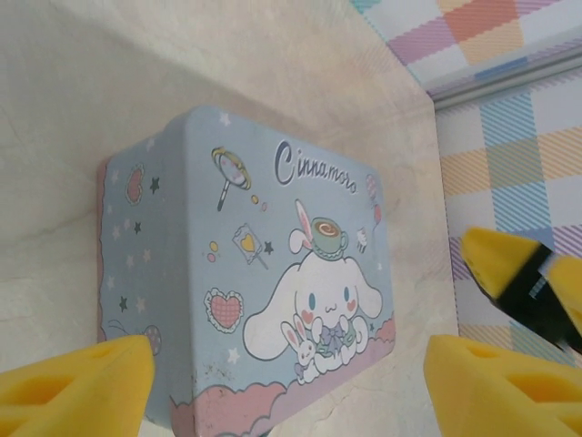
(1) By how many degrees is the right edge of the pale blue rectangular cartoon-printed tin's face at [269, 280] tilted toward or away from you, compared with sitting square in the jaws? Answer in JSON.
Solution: {"direction": "away", "degrees": 51}
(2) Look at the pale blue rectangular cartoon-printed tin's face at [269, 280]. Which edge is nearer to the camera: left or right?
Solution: The left edge.
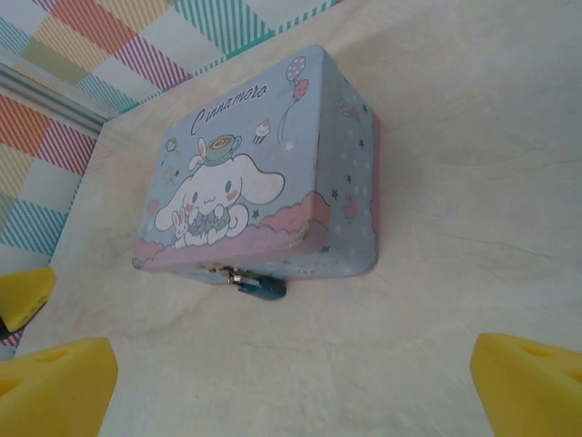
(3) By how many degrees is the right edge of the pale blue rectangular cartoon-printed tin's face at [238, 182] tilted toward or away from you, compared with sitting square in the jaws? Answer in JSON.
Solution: {"direction": "toward", "degrees": 39}
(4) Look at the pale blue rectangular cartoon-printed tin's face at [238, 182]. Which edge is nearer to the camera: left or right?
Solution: The right edge.
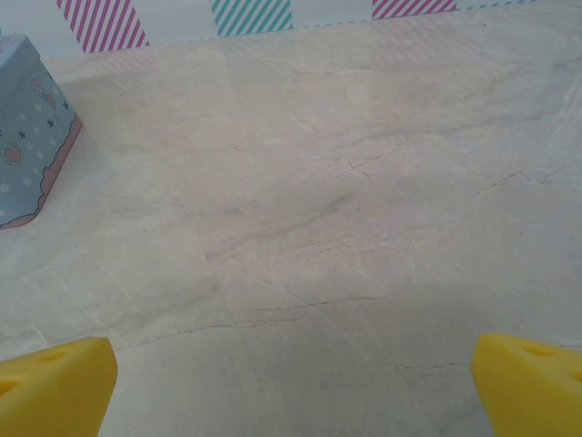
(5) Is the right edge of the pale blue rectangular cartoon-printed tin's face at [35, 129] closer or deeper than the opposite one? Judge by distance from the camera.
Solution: Deeper.
